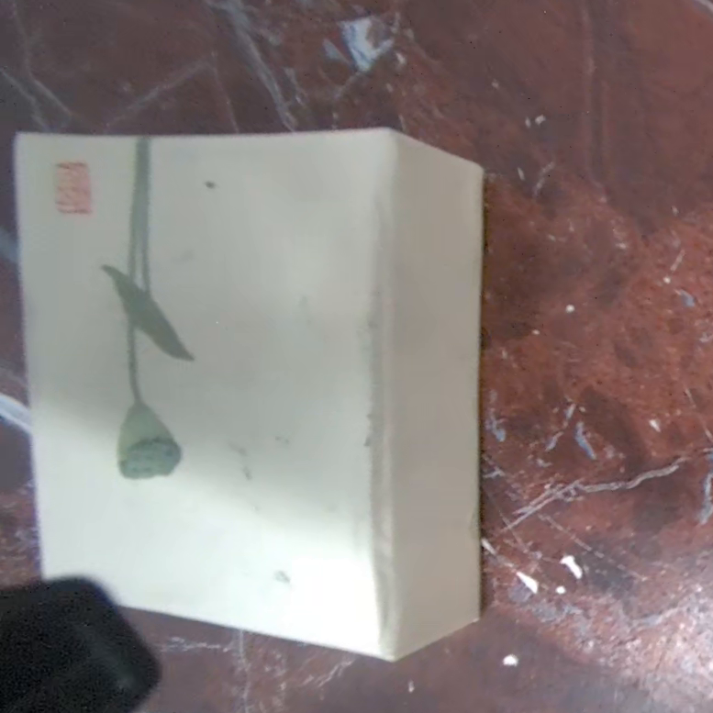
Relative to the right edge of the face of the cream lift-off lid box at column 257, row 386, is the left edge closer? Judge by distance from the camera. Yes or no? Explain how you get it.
Normal (right, down, forward): x=-0.77, y=0.01, z=-0.64
Result: no

